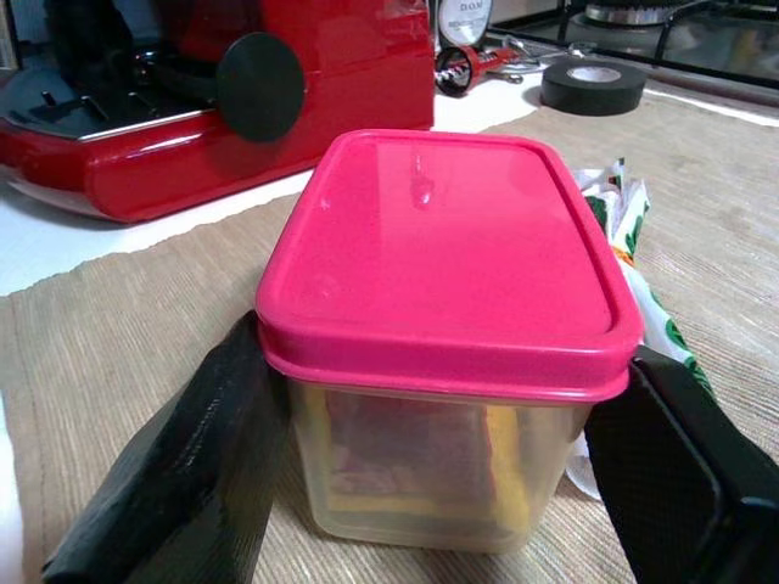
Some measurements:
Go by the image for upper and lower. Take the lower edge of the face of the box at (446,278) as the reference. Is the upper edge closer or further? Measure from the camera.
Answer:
further
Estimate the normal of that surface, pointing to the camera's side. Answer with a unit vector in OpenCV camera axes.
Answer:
(0.01, -0.83, -0.56)
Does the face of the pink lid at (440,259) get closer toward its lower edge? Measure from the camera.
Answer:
yes
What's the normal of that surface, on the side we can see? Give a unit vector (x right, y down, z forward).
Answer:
(0.02, -0.82, -0.56)
